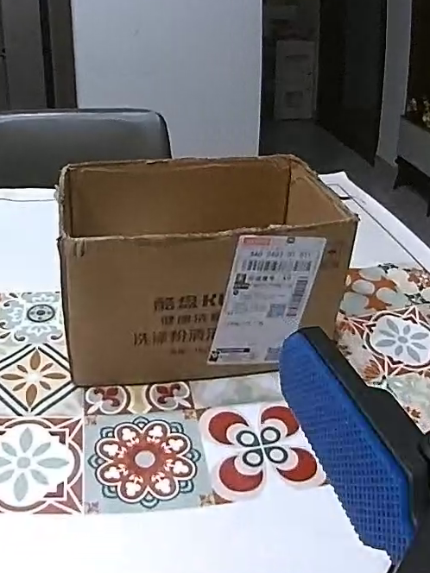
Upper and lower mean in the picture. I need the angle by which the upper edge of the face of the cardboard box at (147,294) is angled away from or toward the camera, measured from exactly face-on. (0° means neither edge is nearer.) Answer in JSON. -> {"direction": "toward", "degrees": 36}
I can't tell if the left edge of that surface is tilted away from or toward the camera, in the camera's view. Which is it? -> Toward.
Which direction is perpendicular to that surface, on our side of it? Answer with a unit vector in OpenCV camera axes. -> (0.22, 0.58, -0.79)
